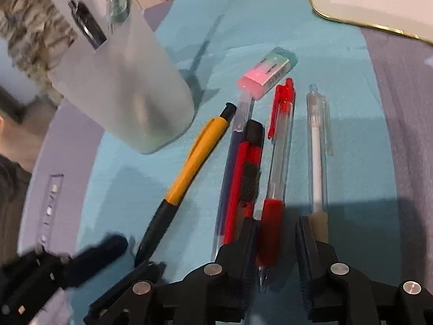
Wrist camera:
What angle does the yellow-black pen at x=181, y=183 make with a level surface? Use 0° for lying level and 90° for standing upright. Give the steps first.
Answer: Ends: upper x=232, y=103; lower x=138, y=267
Axis, lower to upper (right, down, forward): x=0.52, y=-0.85, z=0.12
Up: x=-0.41, y=-0.40, z=-0.82
Result: 2 degrees
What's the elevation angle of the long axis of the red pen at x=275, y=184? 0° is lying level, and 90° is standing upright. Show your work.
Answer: Ends: lower x=264, y=290; upper x=287, y=78
Axis, upper to lower (right, down, forward): x=-0.20, y=0.91, z=-0.37
Up: x=-0.41, y=-0.40, z=-0.82
Result: 2 degrees
